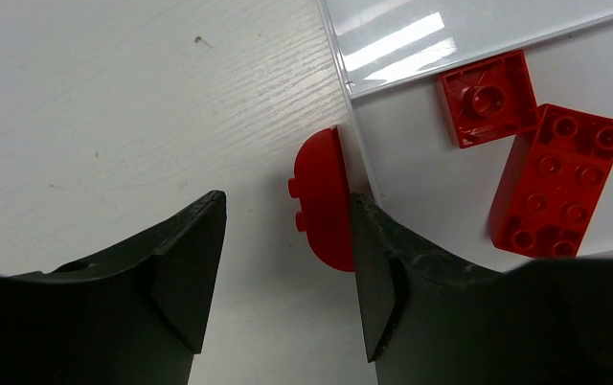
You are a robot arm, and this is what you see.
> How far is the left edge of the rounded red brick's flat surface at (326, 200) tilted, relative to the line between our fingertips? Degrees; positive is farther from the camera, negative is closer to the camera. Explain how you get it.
Normal (right, down, forward): [-0.16, 0.22, -0.96]
Line between the fingertips: [1.00, 0.00, 0.01]
Result: 10
